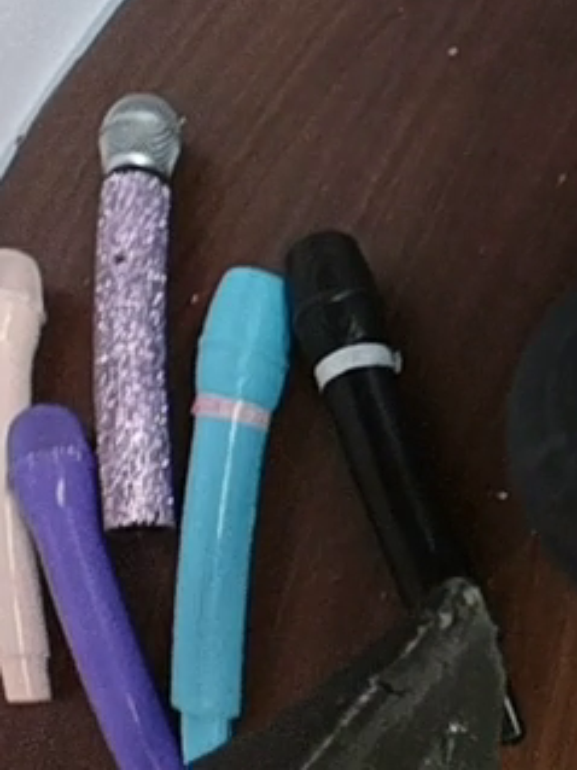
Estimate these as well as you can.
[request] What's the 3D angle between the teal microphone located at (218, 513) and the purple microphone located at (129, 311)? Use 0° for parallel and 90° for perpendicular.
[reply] 19 degrees
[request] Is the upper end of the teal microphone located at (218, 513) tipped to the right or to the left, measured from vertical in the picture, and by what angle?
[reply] to the right by 6 degrees
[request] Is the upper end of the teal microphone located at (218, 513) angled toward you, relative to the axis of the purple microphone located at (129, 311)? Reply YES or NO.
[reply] YES
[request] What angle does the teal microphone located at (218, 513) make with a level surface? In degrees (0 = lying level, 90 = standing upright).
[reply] 4 degrees
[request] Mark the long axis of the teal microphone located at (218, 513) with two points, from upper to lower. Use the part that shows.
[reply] (259, 271) and (206, 764)
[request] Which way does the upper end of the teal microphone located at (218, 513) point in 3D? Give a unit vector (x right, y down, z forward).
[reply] (0.18, -0.97, 0.16)
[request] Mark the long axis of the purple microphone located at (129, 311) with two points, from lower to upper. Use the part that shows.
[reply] (144, 528) and (142, 94)
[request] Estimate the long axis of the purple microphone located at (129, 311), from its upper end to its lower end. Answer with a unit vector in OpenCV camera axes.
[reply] (0.10, 0.94, -0.32)
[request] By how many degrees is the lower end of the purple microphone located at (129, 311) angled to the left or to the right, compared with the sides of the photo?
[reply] 0 degrees
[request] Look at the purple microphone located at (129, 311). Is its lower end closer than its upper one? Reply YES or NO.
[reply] YES
